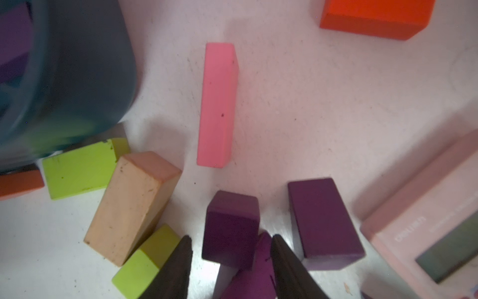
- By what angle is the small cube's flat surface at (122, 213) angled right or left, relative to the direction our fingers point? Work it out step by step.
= Normal (right, down, forward): x=-0.10, y=0.08, z=-0.99
Fingers: x=-0.03, y=-0.45, z=0.89
Result: 9 degrees left
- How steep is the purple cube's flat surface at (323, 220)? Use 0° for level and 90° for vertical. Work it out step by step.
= Normal (right, down, forward): x=-0.12, y=-0.66, z=-0.74
Up: x=-0.09, y=0.08, z=-0.99
Result: 46 degrees
